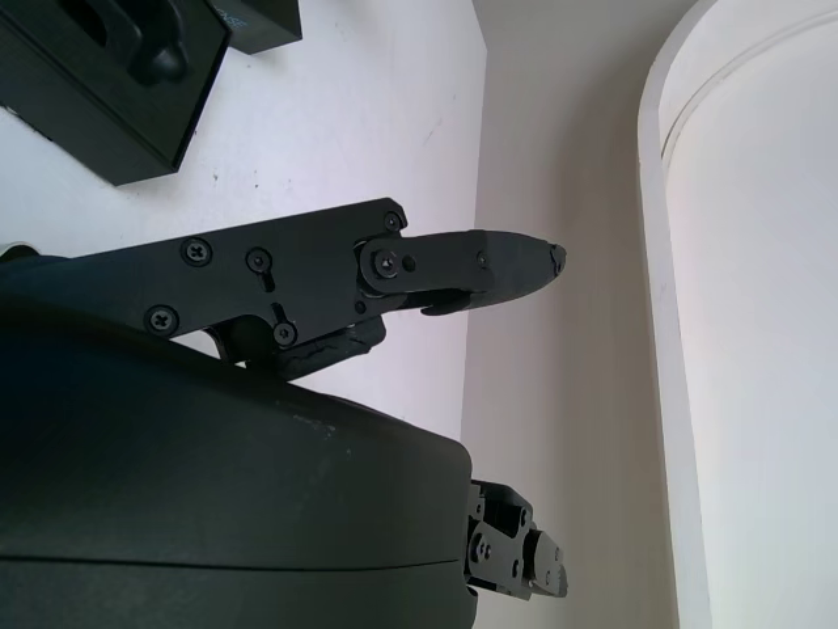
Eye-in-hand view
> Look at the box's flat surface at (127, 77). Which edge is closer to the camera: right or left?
the left edge
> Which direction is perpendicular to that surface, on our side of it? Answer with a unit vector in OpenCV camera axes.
[0.90, 0.07, -0.44]
